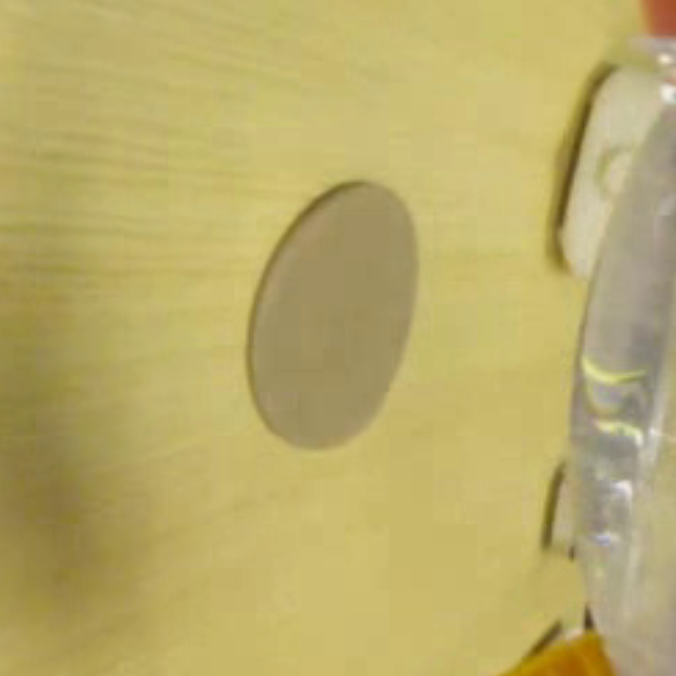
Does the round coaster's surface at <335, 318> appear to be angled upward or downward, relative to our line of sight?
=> Down
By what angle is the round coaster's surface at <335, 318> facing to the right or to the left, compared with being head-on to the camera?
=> 54° right
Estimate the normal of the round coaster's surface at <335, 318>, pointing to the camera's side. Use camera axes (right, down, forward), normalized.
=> [0.79, 0.24, -0.57]
